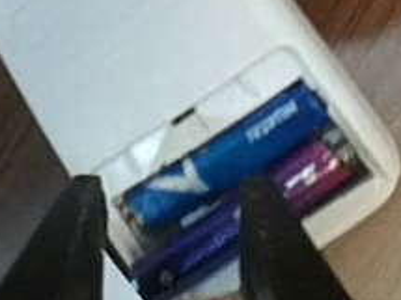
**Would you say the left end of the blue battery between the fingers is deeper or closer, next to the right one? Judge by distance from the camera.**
Deeper.

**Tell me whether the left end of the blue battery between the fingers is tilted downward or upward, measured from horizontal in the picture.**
Downward.

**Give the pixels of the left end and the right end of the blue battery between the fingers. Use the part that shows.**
x=129, y=217 and x=320, y=100

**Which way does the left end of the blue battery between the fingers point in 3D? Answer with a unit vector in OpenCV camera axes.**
(-0.78, 0.50, 0.39)

